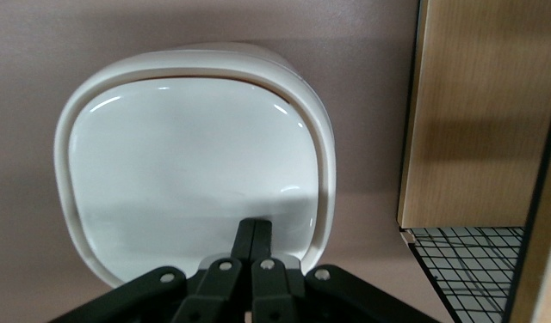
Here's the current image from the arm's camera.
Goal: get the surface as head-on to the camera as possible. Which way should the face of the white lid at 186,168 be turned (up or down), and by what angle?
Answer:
Turn it up by 27°
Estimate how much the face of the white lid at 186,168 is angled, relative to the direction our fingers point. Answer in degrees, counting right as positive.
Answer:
-2
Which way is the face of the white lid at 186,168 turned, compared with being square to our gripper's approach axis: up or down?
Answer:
Down
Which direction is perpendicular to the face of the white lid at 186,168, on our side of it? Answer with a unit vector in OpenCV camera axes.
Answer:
[-0.04, 0.42, -0.91]
